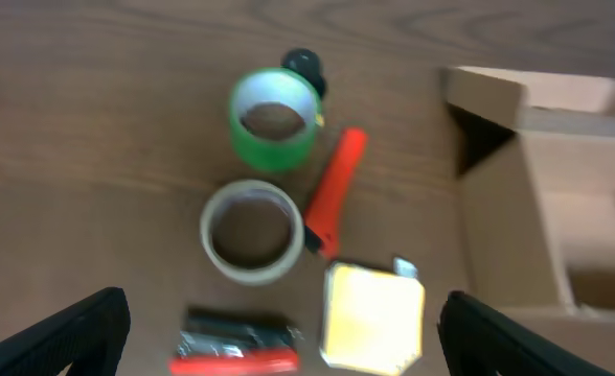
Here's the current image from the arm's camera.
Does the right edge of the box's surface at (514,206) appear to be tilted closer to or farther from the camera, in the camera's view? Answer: closer
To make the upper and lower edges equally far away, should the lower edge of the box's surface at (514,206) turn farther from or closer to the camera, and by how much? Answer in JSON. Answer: {"turn": "farther", "degrees": 2}
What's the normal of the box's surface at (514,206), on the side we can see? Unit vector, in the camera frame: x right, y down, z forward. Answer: [-0.99, -0.03, -0.10]
